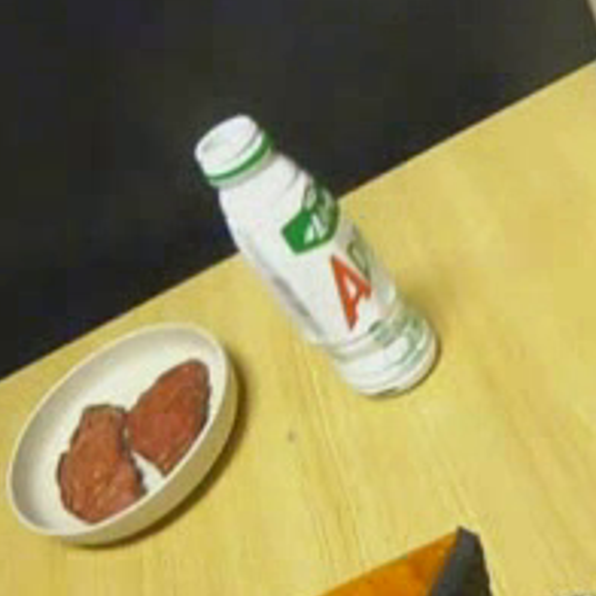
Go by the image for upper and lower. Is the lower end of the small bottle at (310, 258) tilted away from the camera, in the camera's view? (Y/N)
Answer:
Y
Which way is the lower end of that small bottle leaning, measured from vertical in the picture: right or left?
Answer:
Right
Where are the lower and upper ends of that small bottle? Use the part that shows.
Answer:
(414, 387) and (214, 124)
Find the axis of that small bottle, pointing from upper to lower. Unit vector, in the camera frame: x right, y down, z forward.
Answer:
(0.53, 0.74, 0.42)
